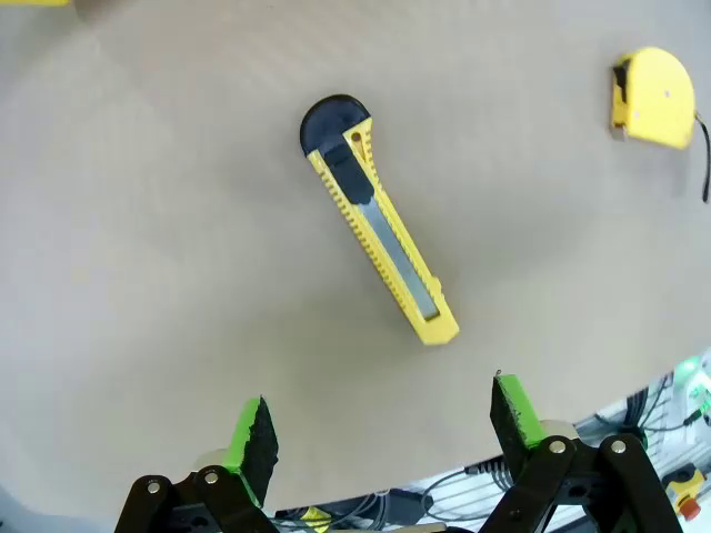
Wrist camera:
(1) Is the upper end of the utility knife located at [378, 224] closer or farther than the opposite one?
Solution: Closer.
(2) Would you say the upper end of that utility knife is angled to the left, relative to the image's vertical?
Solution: Yes.
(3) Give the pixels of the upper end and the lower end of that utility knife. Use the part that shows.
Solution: [313, 104] and [440, 345]
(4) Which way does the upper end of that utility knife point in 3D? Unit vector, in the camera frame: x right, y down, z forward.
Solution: x=-0.47, y=-0.83, z=-0.31
